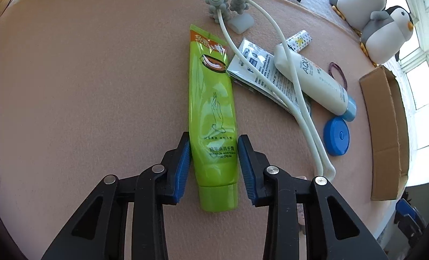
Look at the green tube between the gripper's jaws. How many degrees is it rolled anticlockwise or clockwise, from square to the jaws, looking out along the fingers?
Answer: 5 deg anticlockwise.
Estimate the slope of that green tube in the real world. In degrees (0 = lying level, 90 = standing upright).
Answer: 4 deg.
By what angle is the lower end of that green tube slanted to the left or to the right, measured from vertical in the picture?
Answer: 4 deg right.
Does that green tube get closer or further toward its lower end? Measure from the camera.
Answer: Closer.
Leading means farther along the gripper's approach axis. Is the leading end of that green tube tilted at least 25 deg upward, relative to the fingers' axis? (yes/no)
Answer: Yes.
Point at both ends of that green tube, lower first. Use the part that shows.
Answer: (219,211) and (206,23)
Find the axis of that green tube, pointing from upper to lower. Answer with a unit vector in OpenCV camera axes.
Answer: [0.07, 0.97, -0.22]
